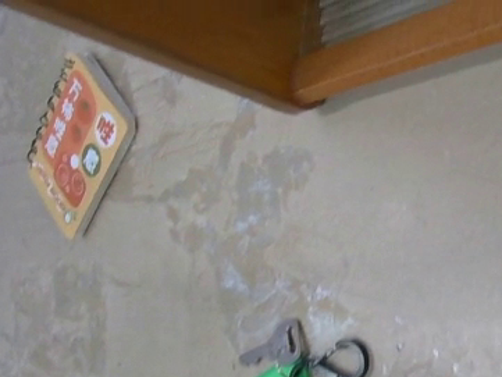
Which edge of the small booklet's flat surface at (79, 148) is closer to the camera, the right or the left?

right

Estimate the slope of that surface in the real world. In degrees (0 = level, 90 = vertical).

3°

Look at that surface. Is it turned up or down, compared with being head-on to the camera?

up

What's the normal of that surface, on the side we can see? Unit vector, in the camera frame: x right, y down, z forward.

(-0.74, -0.11, -0.67)

